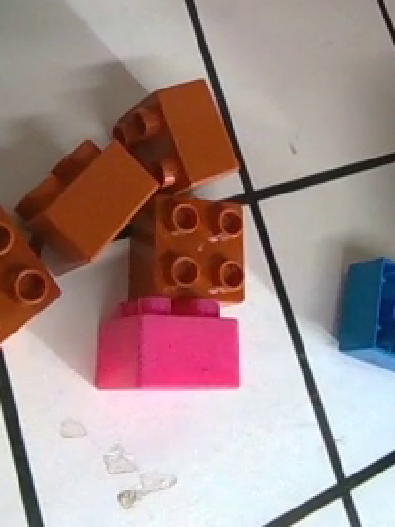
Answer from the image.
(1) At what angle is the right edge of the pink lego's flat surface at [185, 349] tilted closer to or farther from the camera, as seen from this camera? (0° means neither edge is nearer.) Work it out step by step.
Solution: Normal (right, down, forward): [0.45, -0.14, -0.88]
Result: 26° farther.
